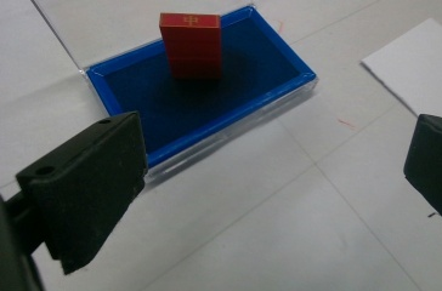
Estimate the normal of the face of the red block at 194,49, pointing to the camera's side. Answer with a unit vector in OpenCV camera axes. [0.03, 0.85, -0.52]
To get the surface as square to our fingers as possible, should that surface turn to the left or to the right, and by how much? Turn it to the left by 8 deg
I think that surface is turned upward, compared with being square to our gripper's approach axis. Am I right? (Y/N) N
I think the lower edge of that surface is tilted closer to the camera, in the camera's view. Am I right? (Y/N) N
